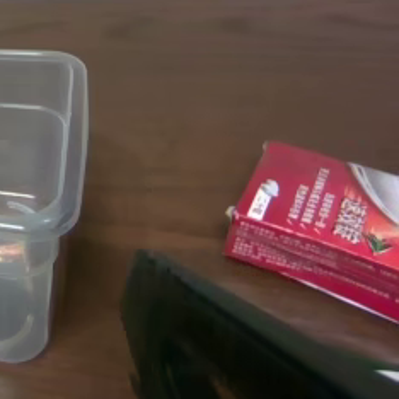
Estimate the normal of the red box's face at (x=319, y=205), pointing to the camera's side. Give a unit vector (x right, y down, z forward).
(0.15, -0.75, -0.65)

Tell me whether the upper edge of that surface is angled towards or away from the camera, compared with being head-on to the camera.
Away

